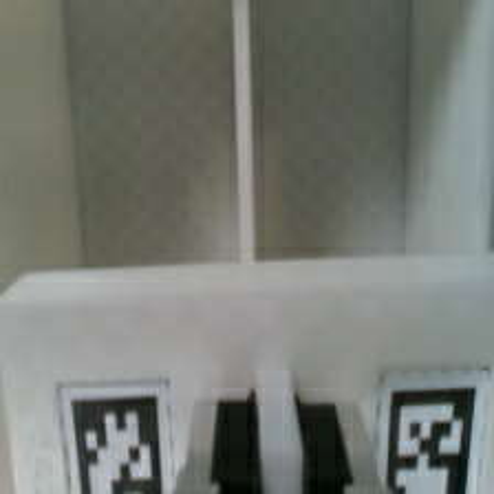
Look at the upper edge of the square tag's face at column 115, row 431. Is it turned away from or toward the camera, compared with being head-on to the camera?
toward the camera
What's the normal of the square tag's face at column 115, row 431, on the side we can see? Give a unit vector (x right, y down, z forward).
[0.03, 0.31, -0.95]
